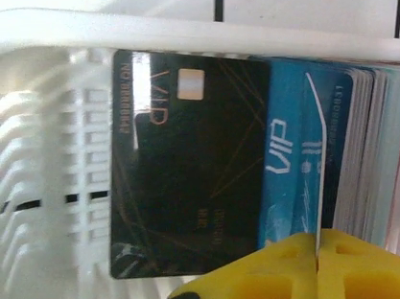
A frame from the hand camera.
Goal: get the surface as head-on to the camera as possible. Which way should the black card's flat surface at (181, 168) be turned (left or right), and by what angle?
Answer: Turn it right by 5°.
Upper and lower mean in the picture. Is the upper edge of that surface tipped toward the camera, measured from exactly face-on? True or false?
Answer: True.
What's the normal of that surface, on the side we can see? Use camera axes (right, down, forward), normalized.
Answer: (-0.05, 0.26, -0.96)
